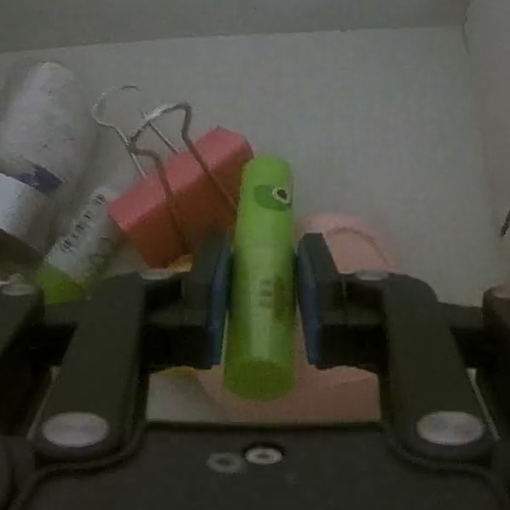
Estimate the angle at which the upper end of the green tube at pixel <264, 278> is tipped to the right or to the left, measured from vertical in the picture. To the right by 4°
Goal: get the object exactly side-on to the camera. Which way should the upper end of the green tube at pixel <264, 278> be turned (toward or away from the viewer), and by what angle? Turn it toward the viewer by 39°
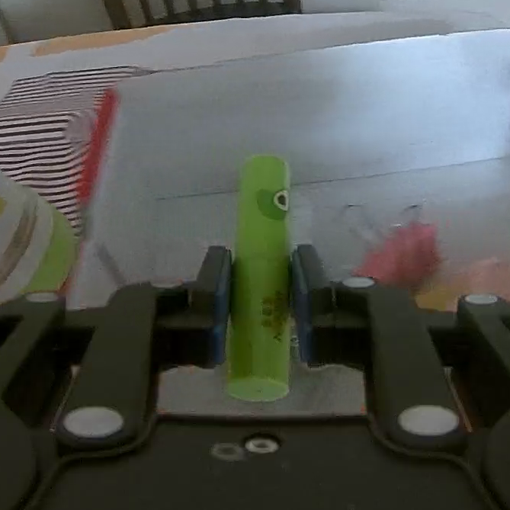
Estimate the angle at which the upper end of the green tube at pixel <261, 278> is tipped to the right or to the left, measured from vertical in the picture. To the right by 3°
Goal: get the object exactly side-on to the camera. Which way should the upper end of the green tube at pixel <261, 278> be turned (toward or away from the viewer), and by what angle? Turn it toward the viewer by 34°
